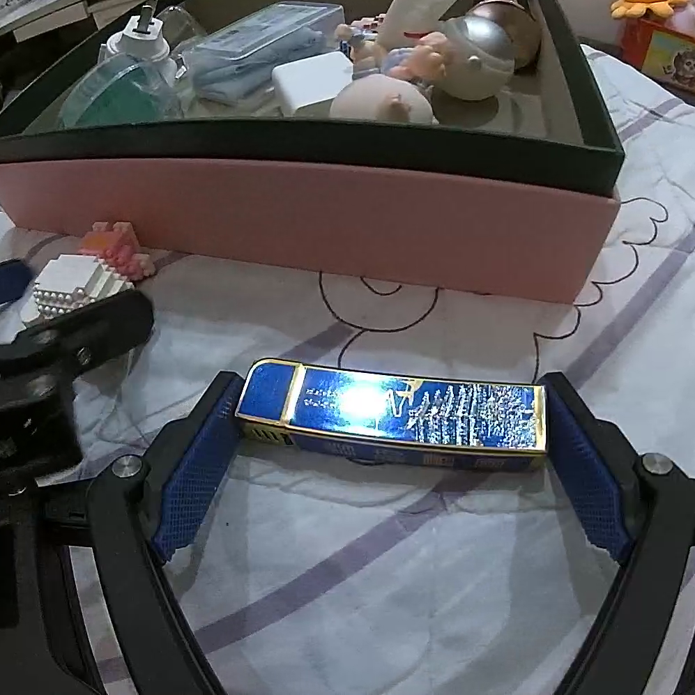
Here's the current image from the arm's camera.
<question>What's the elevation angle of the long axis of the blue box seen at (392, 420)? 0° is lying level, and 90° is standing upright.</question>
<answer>0 deg</answer>
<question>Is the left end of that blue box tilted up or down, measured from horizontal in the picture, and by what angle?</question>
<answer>up by 7 deg</answer>
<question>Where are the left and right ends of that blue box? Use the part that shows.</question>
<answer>(238, 394) and (547, 432)</answer>
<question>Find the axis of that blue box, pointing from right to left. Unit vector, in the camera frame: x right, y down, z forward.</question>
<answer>(-0.97, -0.11, 0.22)</answer>
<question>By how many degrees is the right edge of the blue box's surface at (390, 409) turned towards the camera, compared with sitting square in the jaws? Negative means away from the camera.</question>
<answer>3</answer>
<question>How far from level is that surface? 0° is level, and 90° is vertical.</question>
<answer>3 deg</answer>
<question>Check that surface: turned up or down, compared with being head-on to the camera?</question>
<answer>up</answer>
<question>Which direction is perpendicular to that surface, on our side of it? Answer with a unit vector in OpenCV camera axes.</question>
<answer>(-0.13, -0.52, -0.85)</answer>
